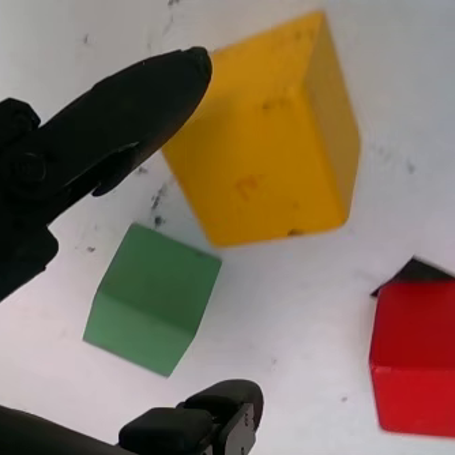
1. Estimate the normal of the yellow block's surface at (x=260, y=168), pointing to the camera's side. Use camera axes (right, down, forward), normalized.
[-0.23, 0.62, -0.75]
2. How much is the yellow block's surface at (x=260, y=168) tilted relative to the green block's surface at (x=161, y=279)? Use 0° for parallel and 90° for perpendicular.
90 degrees.
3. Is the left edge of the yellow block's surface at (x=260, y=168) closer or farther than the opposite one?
Farther.
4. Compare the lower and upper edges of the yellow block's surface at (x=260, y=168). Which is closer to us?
The upper edge.
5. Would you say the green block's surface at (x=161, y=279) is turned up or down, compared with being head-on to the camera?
Up.
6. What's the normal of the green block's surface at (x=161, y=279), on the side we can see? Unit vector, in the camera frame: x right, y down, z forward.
[0.33, -0.67, -0.67]
